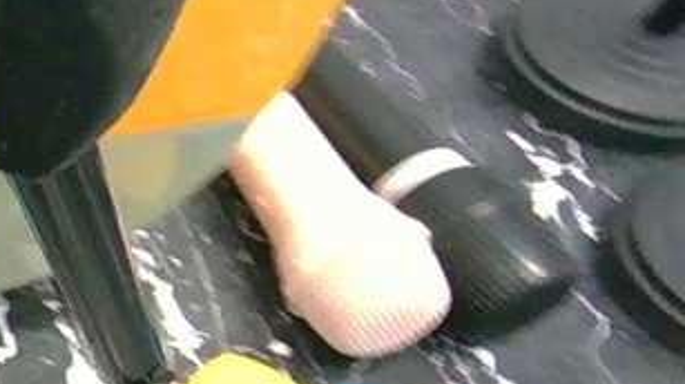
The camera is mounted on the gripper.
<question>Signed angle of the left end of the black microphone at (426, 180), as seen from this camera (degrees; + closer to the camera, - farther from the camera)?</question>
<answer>-32</answer>
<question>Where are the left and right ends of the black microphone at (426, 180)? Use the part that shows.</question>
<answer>(304, 62) and (555, 306)</answer>
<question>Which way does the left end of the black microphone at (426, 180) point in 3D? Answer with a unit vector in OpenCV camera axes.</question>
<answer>(-0.54, -0.64, 0.55)</answer>
